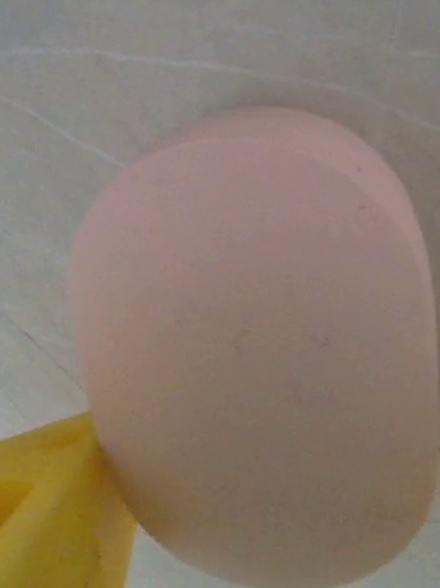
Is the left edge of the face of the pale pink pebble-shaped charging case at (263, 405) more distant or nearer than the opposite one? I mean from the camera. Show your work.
Normal (right, down, forward): x=-0.21, y=0.47, z=-0.86
Result: more distant

